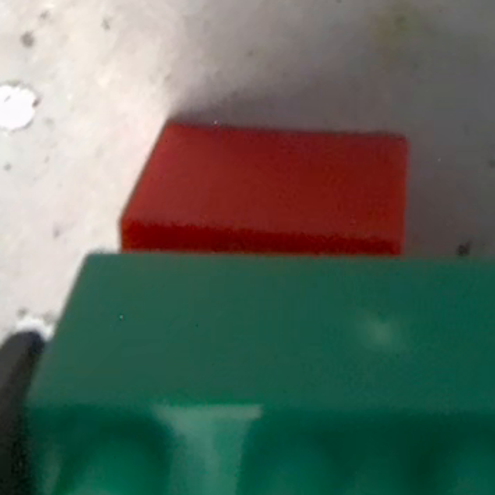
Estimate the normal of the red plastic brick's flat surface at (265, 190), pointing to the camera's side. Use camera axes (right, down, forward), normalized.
[0.00, -0.82, -0.58]

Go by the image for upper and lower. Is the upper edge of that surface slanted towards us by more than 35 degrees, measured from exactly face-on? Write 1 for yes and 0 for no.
0

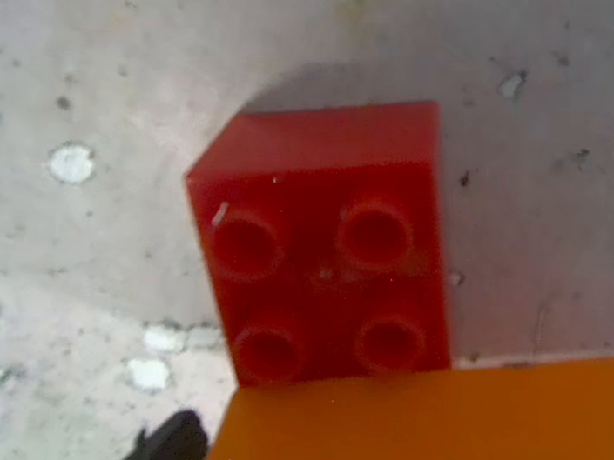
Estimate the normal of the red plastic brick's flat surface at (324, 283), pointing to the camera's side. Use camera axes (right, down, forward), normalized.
[-0.19, 0.52, -0.83]

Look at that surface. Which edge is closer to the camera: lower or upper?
The upper edge.

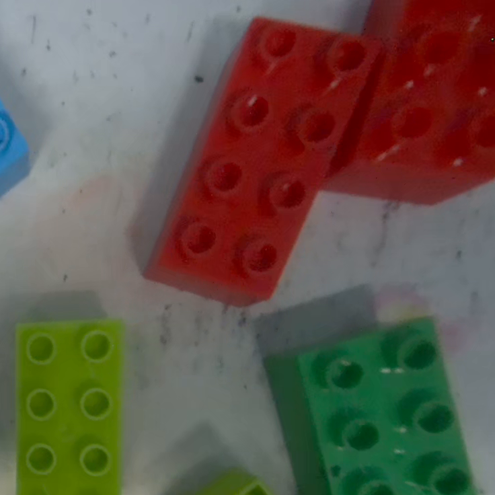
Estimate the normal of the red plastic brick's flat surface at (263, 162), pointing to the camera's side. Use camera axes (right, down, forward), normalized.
[0.29, -0.23, -0.93]

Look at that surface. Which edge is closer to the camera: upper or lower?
The lower edge.

